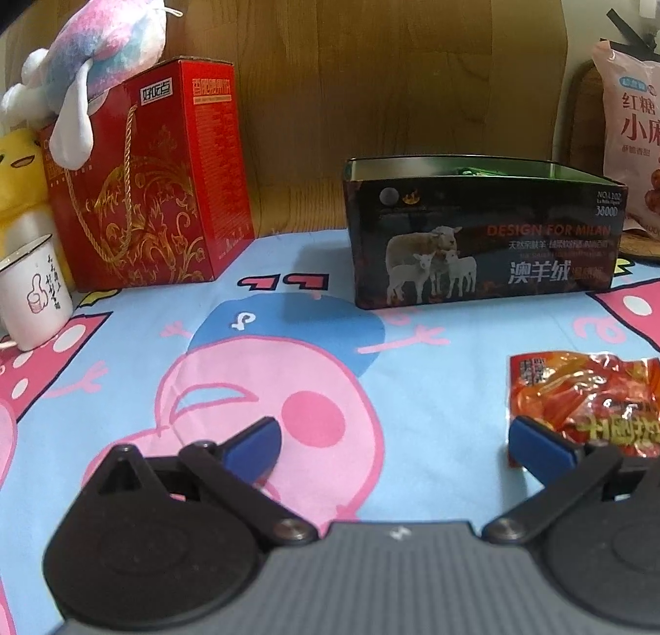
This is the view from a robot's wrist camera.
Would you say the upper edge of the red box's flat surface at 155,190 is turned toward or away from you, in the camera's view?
toward me
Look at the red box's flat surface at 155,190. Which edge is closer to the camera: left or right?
the right edge
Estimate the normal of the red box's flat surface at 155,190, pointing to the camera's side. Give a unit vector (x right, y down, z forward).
[-0.14, 0.55, -0.83]
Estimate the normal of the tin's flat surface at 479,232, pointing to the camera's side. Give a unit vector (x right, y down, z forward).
[-0.02, 0.51, -0.86]
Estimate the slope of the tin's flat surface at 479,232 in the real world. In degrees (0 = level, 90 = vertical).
87 deg
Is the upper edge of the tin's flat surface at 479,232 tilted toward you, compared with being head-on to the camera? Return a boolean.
true
